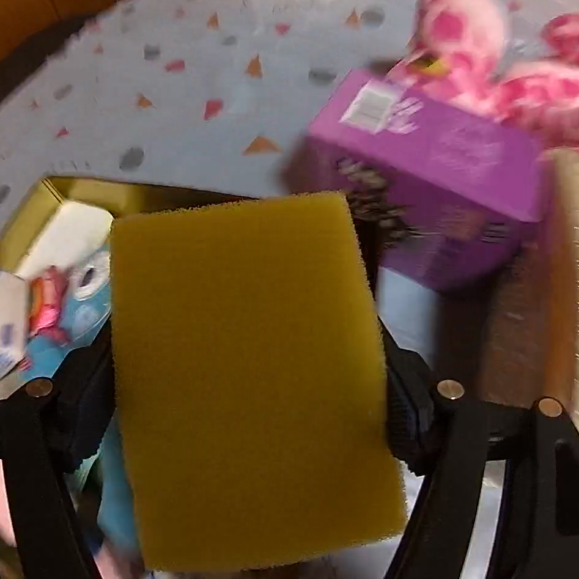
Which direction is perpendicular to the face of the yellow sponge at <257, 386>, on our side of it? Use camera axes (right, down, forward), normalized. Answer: [0.02, -0.22, -0.98]
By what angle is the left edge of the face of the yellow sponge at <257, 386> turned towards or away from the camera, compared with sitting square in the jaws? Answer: 6° away
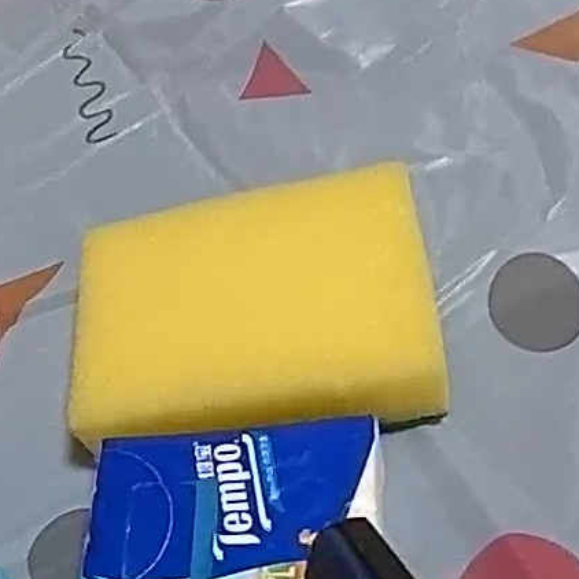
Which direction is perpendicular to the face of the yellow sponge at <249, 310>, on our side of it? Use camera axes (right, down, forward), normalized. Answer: [-0.22, -0.52, -0.82]
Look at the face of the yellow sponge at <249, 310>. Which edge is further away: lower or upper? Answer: Upper
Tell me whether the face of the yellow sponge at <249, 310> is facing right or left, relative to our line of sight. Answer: Left
